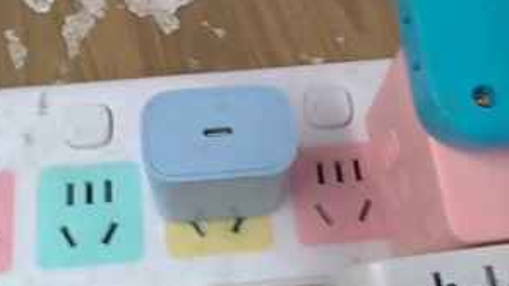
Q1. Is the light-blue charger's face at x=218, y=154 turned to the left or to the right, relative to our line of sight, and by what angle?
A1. 0°

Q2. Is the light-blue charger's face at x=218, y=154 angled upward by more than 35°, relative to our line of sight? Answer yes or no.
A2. no

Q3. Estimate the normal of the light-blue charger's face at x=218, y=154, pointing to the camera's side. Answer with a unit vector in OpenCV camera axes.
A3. [0.05, -0.35, -0.94]

